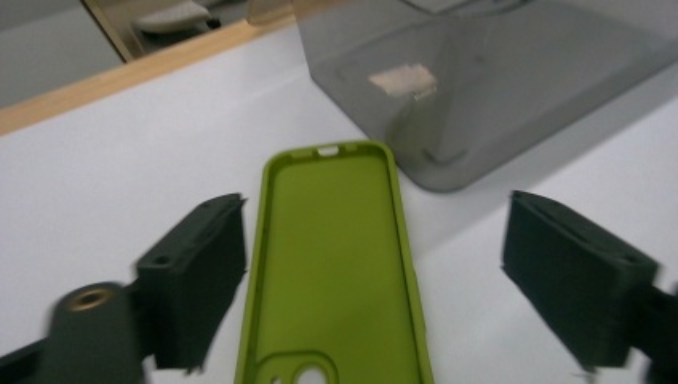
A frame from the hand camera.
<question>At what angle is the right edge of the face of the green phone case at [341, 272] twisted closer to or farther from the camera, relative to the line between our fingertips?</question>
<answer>8 degrees closer</answer>
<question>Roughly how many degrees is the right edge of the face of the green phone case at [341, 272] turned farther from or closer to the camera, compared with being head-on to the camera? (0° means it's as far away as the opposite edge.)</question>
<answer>8 degrees closer</answer>
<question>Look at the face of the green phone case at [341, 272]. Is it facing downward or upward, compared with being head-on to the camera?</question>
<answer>up</answer>
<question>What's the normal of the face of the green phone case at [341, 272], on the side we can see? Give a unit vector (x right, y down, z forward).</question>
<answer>[-0.13, -0.59, -0.80]</answer>
